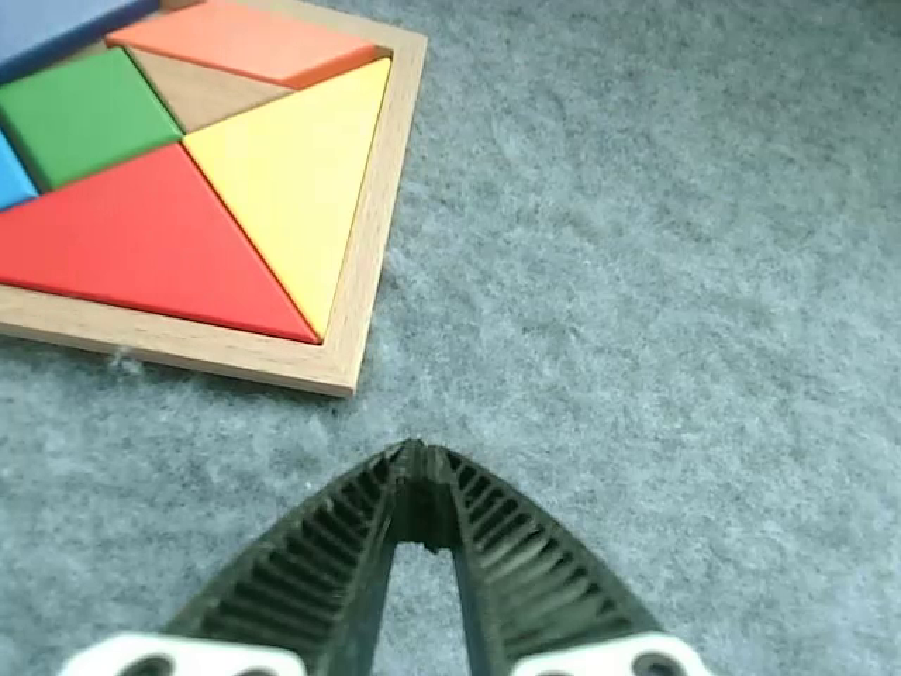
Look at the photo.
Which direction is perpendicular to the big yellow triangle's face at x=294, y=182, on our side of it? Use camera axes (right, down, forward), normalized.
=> [0.21, -0.36, -0.91]
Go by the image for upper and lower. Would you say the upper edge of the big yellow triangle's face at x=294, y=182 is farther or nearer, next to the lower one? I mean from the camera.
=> farther
